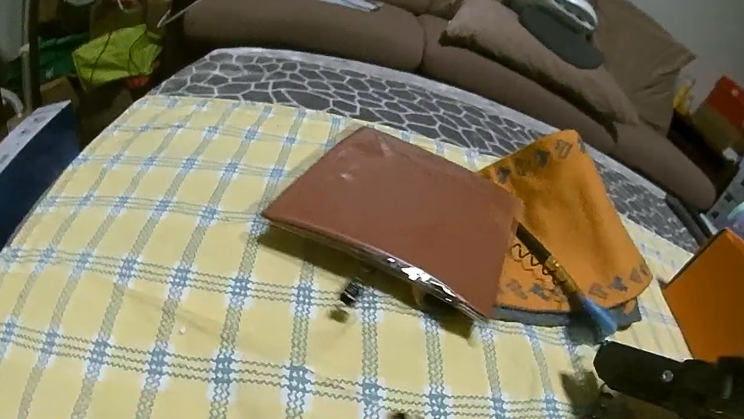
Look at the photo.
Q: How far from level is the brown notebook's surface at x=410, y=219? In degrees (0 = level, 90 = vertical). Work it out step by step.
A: Normal (right, down, forward): x=0.29, y=-0.76, z=-0.59
Up: x=0.25, y=-0.77, z=-0.58
Result: 2°
